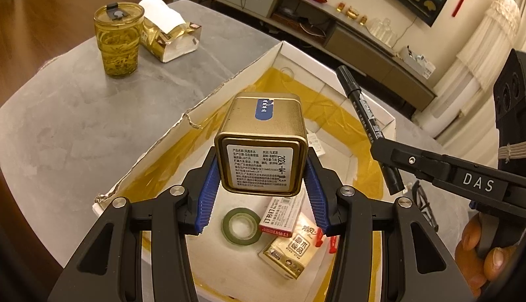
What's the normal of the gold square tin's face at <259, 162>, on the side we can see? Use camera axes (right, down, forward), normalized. [-0.07, 0.57, -0.82]
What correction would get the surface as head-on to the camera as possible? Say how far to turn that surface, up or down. turn it 38 degrees up
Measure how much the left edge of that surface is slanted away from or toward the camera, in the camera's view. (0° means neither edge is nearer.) 6 degrees away from the camera
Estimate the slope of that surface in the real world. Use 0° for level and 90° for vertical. 70 degrees
